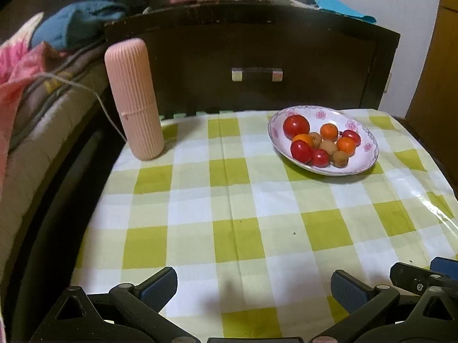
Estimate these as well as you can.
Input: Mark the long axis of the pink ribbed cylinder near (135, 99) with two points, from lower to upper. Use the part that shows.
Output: (153, 158) and (121, 41)
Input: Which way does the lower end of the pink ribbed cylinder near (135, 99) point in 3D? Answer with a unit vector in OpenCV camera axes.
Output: (0.05, 0.72, 0.69)
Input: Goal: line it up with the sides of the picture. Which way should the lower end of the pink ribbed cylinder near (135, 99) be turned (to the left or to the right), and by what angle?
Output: Turn it to the left by 15 degrees.
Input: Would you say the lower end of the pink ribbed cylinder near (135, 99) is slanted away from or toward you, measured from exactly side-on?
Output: Away from me.
